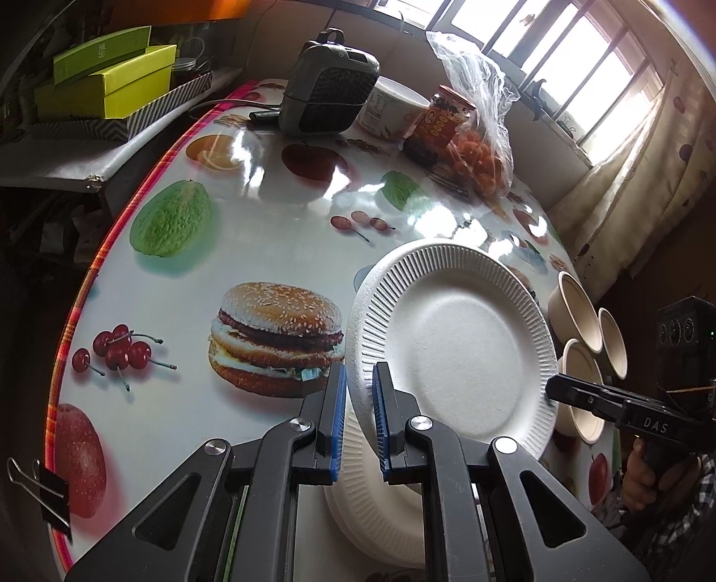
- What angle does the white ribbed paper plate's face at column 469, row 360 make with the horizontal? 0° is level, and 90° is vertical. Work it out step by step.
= Normal (right, down, forward): x=0.32, y=-0.43, z=-0.84
Up: x=0.37, y=-0.50, z=-0.78
Result: 6°
